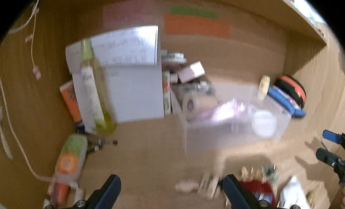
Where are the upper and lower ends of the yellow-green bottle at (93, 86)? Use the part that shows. (86, 38) and (107, 134)
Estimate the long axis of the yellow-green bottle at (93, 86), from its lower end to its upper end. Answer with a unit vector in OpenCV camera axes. (-0.03, -0.92, -0.39)
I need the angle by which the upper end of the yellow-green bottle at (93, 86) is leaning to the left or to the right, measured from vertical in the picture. 12 degrees to the left.
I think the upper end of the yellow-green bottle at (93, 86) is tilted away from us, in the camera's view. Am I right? No.
